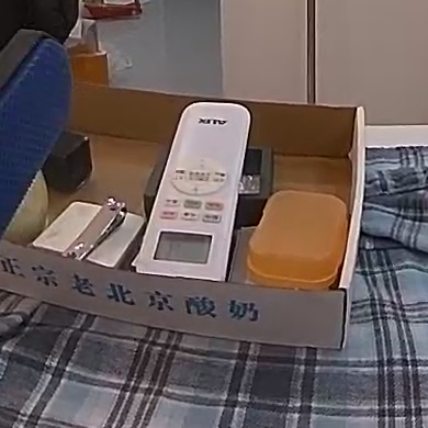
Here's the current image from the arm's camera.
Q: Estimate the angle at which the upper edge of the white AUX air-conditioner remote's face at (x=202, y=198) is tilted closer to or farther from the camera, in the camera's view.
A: farther by 46°
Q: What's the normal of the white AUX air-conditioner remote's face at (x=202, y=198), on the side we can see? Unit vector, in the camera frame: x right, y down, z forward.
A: (-0.06, -0.70, -0.71)
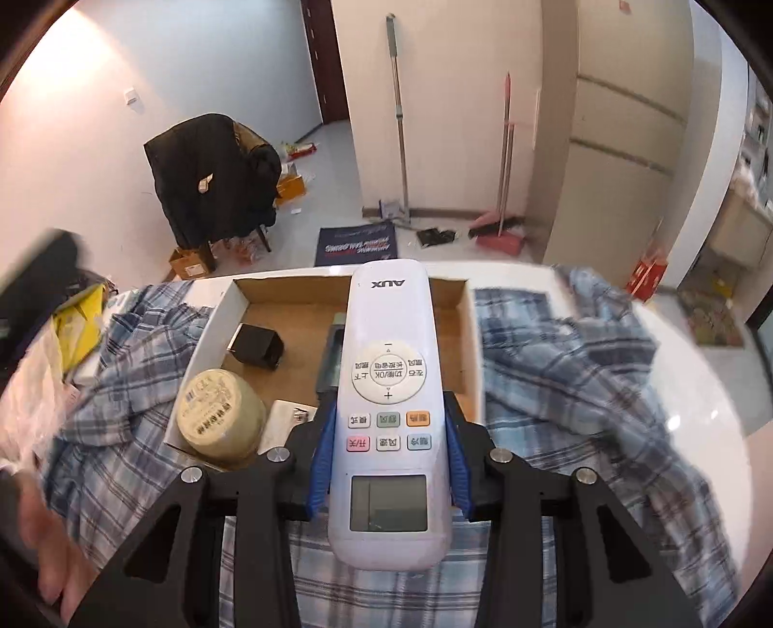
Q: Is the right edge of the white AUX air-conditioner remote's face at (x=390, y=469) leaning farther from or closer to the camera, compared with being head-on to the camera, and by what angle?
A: closer by 5°
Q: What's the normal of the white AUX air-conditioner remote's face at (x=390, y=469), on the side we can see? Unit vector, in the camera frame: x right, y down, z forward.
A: (-0.10, -0.61, -0.79)
